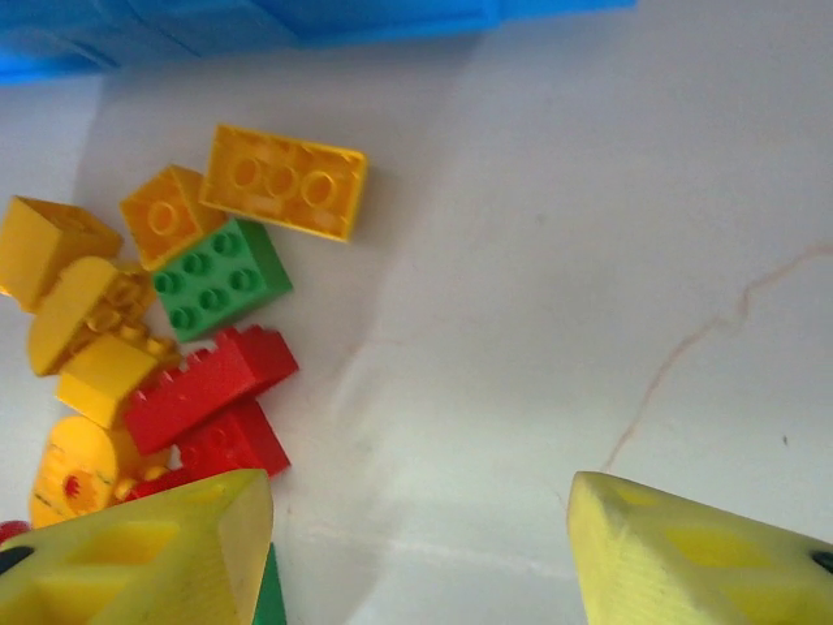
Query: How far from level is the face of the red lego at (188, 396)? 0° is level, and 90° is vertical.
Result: 1 degree
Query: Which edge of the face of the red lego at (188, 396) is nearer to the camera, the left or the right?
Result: right
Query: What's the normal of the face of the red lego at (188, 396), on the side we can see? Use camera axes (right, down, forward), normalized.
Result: (-0.28, 0.05, -0.96)
